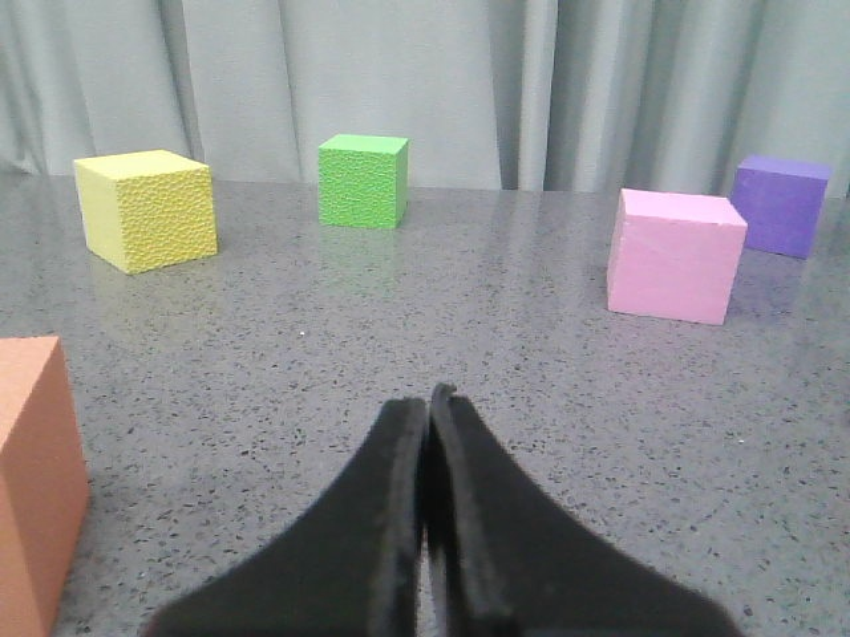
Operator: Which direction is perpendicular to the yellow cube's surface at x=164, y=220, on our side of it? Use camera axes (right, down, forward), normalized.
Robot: x=0.71, y=0.33, z=-0.63
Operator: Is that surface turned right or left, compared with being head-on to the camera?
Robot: Right
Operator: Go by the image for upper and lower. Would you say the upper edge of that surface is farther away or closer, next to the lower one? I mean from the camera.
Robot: Closer
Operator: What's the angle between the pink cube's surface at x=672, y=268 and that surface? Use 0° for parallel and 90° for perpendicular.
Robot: 59 deg
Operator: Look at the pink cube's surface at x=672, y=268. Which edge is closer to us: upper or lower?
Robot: Upper
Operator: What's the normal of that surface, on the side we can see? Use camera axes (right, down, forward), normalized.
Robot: x=-0.25, y=0.41, z=-0.88
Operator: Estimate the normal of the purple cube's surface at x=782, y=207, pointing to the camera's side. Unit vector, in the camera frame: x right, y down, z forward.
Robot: x=-0.55, y=0.35, z=-0.76
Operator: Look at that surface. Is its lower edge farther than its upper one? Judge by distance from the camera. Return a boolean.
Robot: True
